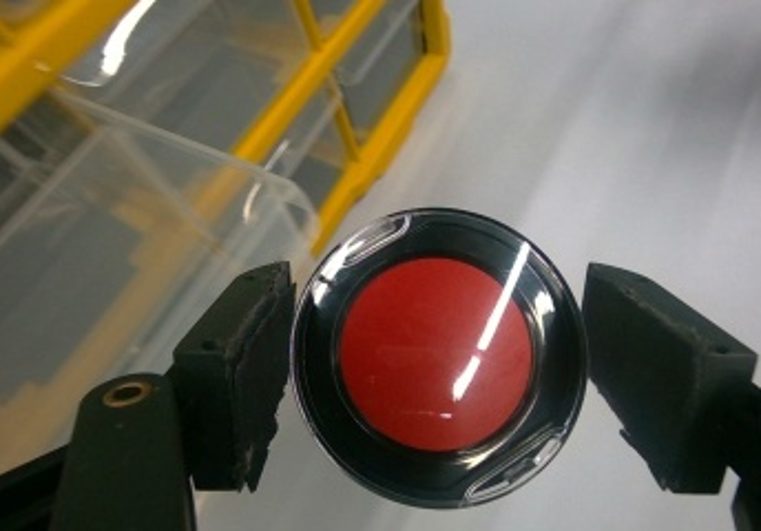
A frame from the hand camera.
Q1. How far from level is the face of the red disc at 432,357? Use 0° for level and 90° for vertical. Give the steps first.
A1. Normal (right, down, forward): (-0.02, -0.30, -0.95)
Up: (-0.18, -0.45, -0.87)
Result: 13 degrees

